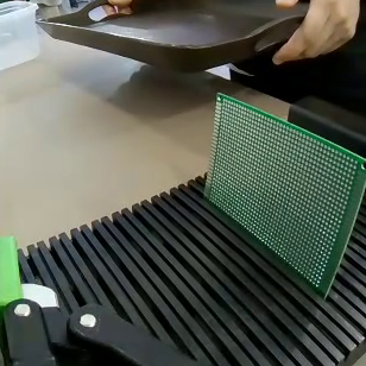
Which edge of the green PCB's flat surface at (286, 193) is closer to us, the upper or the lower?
Upper.
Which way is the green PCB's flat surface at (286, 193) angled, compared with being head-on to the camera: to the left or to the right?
Left.
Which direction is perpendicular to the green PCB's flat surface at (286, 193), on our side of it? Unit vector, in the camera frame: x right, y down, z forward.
x=-0.82, y=0.15, z=-0.56
